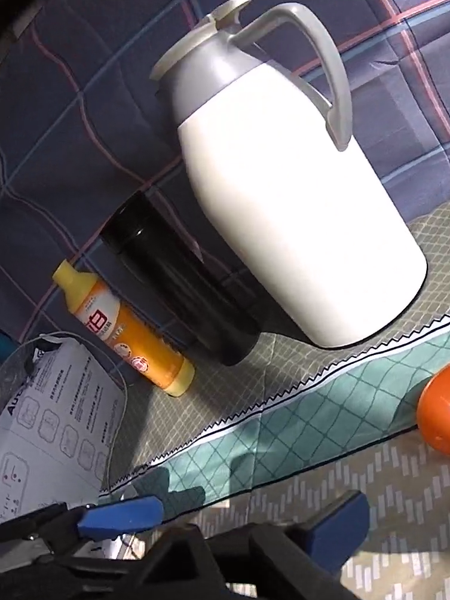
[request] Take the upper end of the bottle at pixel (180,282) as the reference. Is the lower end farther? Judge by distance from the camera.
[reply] Yes.
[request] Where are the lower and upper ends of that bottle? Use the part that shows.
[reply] (247,354) and (120,207)
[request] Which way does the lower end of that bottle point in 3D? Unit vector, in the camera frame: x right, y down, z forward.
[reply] x=0.64, y=0.68, z=0.35
